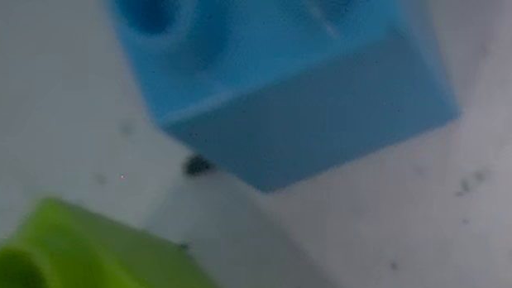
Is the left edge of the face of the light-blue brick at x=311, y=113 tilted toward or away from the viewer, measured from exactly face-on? Toward the viewer.
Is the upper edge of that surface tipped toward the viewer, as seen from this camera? Yes.
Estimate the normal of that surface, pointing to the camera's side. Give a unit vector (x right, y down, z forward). x=0.18, y=0.85, z=-0.50
